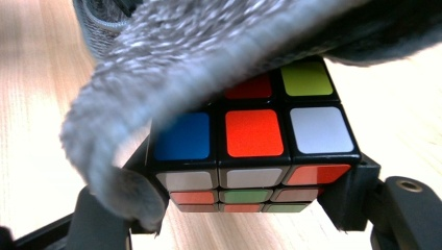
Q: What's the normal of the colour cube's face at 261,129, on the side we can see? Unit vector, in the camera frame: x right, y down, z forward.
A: [-0.02, -0.47, -0.88]
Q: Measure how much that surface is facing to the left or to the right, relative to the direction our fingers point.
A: To the left by 3°.
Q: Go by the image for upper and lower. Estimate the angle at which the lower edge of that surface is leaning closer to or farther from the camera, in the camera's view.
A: Closer to the camera by 27°.
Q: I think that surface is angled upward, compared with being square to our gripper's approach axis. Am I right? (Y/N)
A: Y
